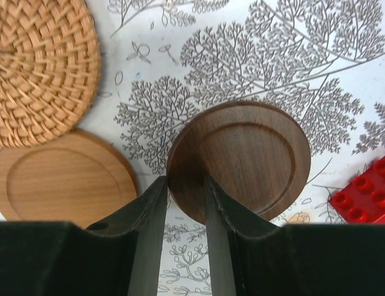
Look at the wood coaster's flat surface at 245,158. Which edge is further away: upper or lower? lower
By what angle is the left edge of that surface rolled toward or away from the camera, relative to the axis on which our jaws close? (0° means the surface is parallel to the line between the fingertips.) toward by 3°
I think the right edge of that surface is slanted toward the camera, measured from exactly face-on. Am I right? no
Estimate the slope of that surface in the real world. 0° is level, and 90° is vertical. 0°
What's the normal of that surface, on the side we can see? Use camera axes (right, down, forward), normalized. x=0.07, y=0.41, z=-0.91
